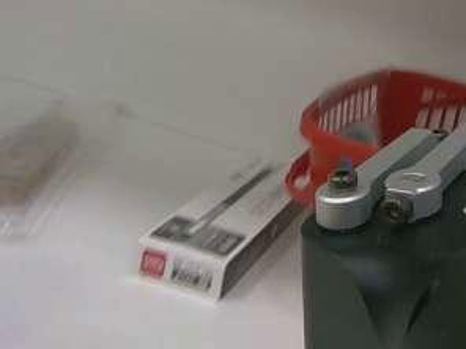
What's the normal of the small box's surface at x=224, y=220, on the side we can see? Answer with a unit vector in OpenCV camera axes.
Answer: (0.12, -0.89, -0.44)
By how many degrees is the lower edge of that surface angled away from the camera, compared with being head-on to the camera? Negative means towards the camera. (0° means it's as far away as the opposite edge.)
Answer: -60
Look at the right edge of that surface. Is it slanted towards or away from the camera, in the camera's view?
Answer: Away from the camera.
